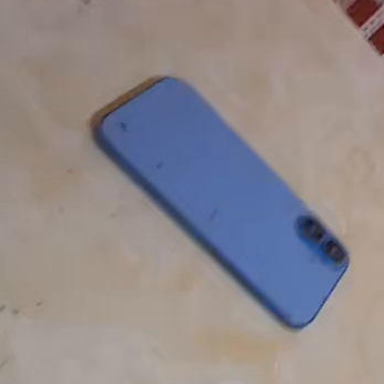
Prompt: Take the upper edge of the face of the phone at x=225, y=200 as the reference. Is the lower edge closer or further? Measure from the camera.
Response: Closer.

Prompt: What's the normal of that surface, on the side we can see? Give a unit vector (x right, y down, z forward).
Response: x=0.48, y=-0.49, z=-0.73

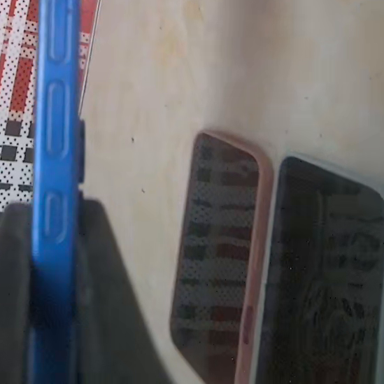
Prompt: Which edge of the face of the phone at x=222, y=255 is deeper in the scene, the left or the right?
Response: Left.

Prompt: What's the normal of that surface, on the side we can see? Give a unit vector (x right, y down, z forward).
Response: x=-0.79, y=-0.01, z=-0.62

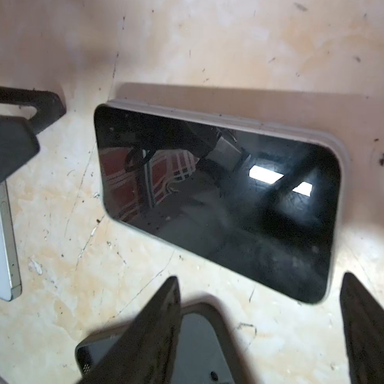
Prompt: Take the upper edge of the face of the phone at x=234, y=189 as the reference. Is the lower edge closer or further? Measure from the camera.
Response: Further.

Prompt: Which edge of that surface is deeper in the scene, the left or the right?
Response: Left.

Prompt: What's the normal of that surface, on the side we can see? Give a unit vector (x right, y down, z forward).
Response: x=-0.60, y=0.30, z=-0.74

